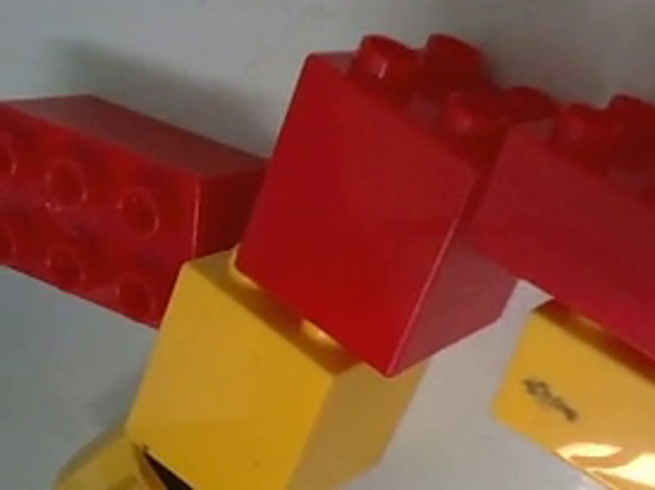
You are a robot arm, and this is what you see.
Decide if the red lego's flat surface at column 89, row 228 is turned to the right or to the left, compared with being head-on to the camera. to the left
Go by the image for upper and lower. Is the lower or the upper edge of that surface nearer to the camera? the upper edge
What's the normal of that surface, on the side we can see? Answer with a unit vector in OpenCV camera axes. [-0.63, 0.19, -0.75]
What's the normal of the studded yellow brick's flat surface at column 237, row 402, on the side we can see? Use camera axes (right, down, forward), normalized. [-0.65, 0.22, -0.73]
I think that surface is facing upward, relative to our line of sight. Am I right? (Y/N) N
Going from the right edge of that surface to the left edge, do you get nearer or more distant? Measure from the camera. more distant
